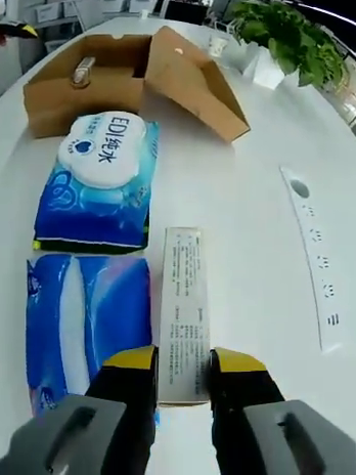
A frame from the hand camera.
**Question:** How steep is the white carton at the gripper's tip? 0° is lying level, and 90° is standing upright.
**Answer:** 22 degrees.

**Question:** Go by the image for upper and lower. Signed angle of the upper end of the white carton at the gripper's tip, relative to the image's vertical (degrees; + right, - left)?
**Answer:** 0

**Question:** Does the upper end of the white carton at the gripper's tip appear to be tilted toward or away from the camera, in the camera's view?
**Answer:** Away.

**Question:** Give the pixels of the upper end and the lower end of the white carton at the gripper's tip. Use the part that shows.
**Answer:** (184,227) and (183,404)

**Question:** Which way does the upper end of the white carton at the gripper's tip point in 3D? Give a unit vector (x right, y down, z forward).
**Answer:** (0.03, -0.66, 0.75)

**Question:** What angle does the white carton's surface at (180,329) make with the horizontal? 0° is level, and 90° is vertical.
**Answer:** 25 degrees.

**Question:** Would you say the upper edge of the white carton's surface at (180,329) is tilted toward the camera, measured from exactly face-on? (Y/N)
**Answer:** N

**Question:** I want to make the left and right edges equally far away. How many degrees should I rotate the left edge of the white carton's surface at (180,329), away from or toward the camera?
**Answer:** Turn it 6 degrees away from the camera.

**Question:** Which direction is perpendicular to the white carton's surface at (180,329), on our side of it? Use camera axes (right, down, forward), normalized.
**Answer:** (0.10, -0.75, -0.66)

